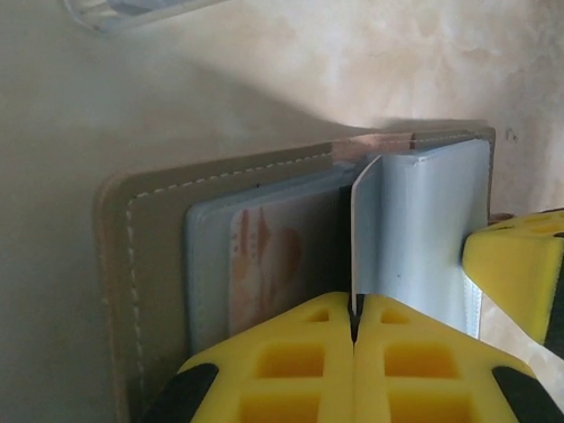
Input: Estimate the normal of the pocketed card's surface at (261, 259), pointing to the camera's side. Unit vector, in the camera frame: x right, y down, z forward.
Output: [0.64, 0.19, -0.75]
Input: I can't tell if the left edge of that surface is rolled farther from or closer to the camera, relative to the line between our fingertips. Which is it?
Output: Closer.
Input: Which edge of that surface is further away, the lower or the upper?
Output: Lower.
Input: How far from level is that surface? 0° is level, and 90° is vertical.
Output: 2°.
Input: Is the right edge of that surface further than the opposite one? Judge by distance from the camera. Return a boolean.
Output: True
